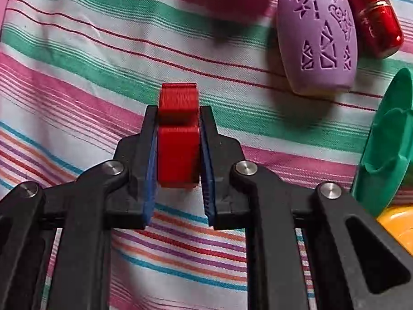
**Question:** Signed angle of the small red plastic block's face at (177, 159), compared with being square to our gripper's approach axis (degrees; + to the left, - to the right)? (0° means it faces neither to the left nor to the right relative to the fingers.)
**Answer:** 3

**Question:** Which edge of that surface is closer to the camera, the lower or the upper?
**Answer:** the upper edge

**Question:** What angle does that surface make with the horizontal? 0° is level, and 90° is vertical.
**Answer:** 14°

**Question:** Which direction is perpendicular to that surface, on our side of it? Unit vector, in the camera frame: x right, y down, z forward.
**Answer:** x=0.06, y=0.21, z=-0.98

